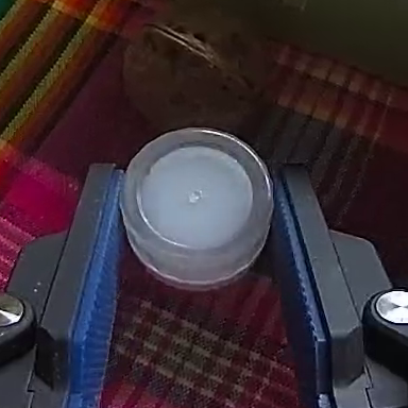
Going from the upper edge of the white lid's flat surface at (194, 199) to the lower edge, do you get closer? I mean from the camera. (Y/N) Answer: Y
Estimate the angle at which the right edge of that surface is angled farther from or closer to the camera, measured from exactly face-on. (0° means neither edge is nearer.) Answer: closer to the camera by 7 deg
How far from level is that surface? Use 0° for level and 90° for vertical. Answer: 4 deg
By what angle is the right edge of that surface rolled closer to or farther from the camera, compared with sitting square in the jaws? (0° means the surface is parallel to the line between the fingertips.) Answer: closer to the camera by 7 deg
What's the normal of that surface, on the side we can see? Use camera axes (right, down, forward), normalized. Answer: x=-0.10, y=-0.36, z=-0.93
